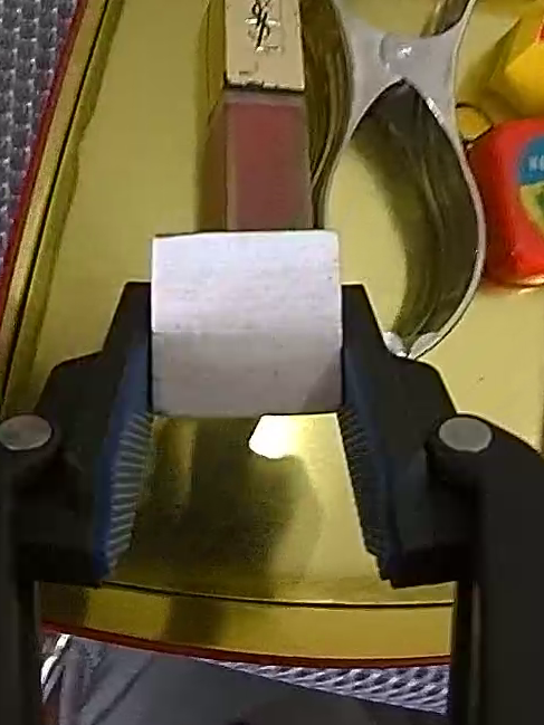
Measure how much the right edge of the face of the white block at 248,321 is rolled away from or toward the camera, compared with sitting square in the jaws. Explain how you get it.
Normal (right, down, forward): x=0.03, y=0.06, z=-1.00
Line between the fingertips: x=1.00, y=-0.01, z=0.06
Result: Toward by 2 deg

